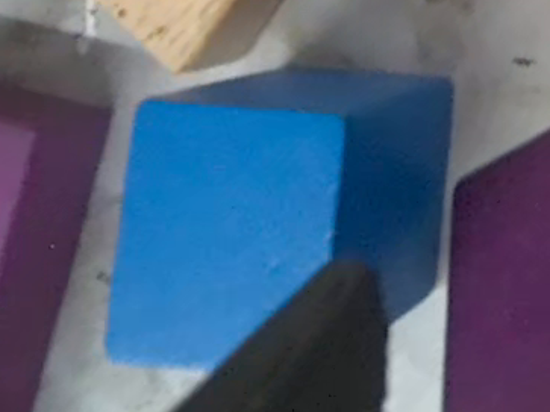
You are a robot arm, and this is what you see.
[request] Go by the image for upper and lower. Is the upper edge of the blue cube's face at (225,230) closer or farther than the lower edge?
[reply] closer
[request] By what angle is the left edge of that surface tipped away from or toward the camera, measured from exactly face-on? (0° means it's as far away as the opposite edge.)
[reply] away by 34°
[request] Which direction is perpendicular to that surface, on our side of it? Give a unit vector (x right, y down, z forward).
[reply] x=-0.51, y=0.23, z=-0.83
